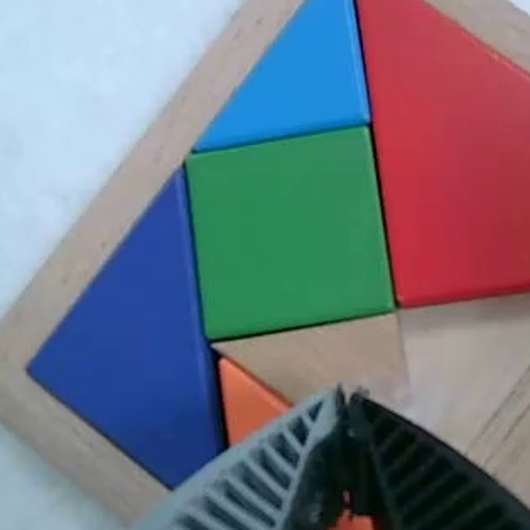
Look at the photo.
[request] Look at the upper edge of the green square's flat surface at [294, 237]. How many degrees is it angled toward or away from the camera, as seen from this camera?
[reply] Away by 9°.
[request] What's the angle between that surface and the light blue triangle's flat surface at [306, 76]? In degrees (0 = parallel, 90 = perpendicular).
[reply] 3°.
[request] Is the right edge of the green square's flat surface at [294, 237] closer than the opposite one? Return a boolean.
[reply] True
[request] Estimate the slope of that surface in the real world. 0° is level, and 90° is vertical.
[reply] 2°.
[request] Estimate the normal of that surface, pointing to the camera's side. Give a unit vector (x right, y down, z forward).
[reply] x=-0.22, y=-0.12, z=-0.97
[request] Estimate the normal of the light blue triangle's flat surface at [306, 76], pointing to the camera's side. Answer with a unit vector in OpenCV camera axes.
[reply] x=-0.25, y=-0.17, z=-0.95
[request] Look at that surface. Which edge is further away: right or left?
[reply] Left.
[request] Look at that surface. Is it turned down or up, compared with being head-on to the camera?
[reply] Up.
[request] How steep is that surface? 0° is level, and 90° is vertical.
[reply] 1°.
